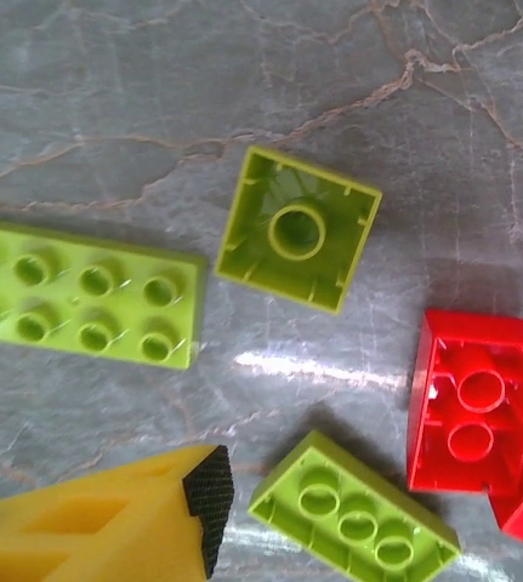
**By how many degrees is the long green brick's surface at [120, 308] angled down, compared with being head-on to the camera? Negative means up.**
20

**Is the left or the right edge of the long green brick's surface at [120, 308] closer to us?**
right

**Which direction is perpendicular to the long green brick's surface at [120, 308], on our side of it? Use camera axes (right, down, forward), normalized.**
[-0.18, 0.28, -0.94]

